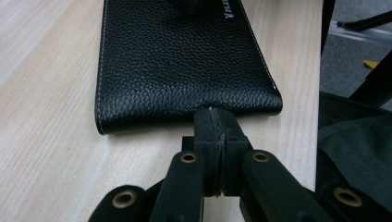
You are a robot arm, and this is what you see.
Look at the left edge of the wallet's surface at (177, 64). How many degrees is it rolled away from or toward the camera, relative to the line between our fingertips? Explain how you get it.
Normal (right, down, forward): [0.04, -0.43, -0.90]
Line between the fingertips: [1.00, 0.00, 0.00]
Result: toward the camera by 2 degrees
